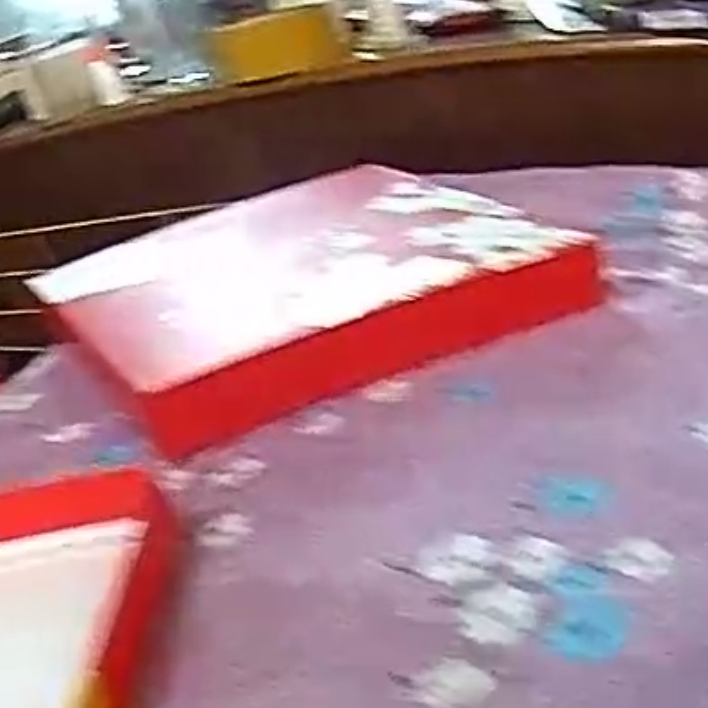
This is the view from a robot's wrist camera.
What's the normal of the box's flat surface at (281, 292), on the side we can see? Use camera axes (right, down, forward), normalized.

x=-0.19, y=-0.89, z=-0.42

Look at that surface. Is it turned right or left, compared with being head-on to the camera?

Left

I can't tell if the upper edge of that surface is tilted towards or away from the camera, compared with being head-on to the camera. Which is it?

Away from the camera

